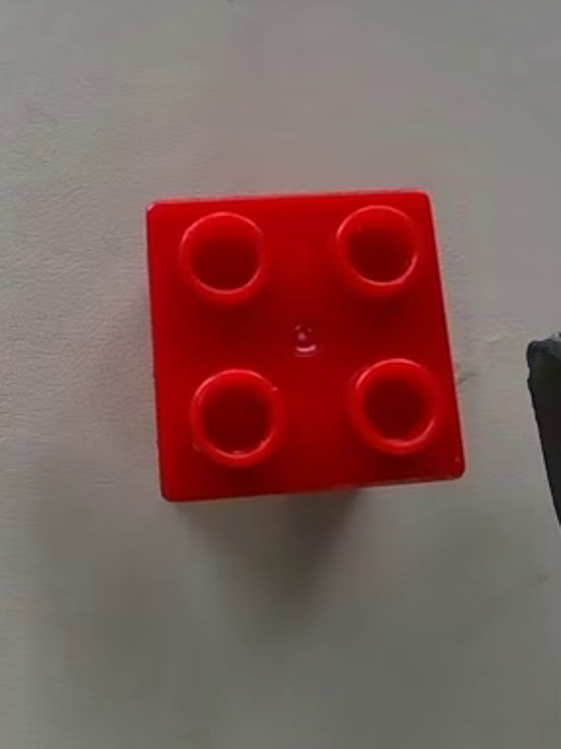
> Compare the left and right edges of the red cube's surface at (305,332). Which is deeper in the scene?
Right
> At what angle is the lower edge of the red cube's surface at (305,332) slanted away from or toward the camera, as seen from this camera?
7° toward
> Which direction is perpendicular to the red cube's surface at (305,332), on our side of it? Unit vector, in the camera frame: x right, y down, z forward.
(0.17, -0.07, -0.98)
